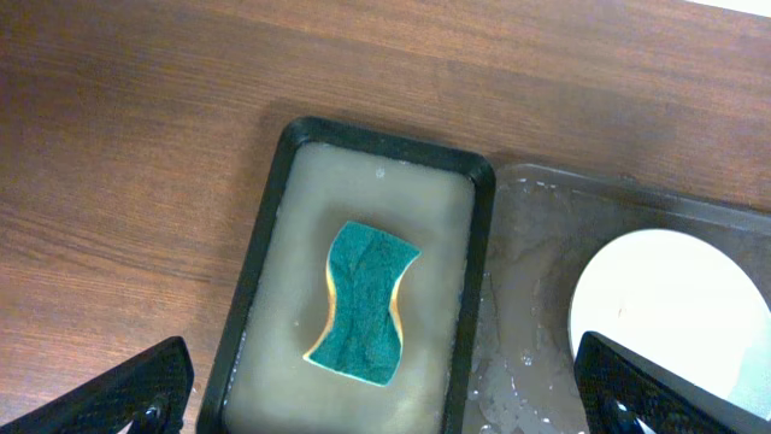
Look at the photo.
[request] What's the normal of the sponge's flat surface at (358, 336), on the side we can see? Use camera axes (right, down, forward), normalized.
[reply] (-0.01, -0.40, -0.92)
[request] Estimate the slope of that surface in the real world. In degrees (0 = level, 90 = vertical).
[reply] 9 degrees
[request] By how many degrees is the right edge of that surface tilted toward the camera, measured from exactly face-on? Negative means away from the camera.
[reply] 4
